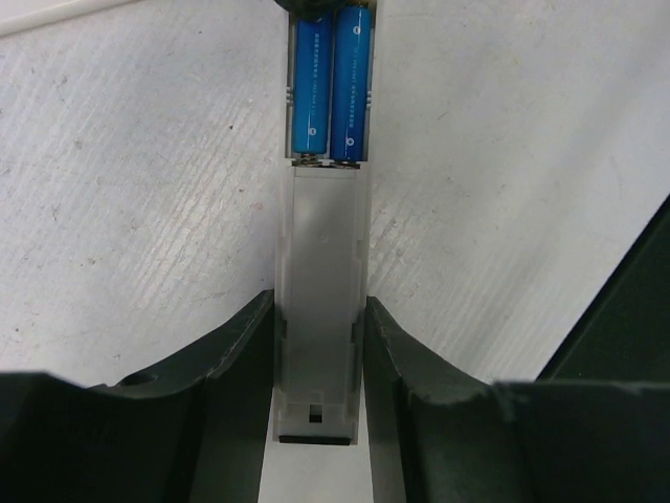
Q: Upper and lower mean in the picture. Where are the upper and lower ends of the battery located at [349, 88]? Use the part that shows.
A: [354, 6] and [346, 161]
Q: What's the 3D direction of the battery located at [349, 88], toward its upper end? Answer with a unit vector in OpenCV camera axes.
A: (0.05, -0.99, -0.14)
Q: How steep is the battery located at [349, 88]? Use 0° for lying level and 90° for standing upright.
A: 2°
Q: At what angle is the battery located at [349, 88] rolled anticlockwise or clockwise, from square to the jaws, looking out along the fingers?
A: 3° clockwise
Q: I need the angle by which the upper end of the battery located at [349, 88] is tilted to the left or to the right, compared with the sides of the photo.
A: 3° right
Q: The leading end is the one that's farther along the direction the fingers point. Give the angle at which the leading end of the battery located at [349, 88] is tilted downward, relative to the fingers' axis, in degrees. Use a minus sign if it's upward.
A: -48
